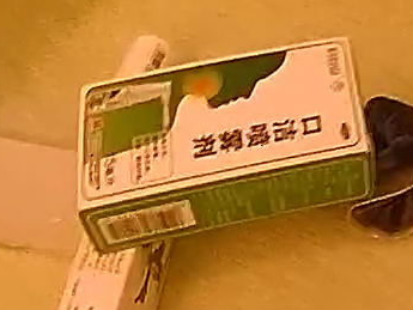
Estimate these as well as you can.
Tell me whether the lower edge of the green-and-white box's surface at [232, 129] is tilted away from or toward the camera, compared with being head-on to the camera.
Toward the camera
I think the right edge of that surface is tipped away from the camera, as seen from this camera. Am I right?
No
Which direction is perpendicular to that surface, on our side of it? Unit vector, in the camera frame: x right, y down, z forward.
x=-0.18, y=-0.58, z=-0.79
